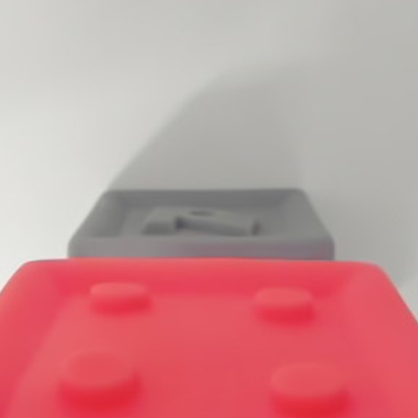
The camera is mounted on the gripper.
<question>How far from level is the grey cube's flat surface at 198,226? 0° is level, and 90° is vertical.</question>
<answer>89 degrees</answer>
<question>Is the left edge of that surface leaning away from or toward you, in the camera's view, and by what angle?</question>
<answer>Away from me by 3 degrees</answer>
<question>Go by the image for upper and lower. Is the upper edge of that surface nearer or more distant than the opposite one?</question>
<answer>More distant</answer>
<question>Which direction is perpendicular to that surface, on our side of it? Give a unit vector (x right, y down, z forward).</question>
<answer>x=-0.01, y=-0.98, z=-0.21</answer>
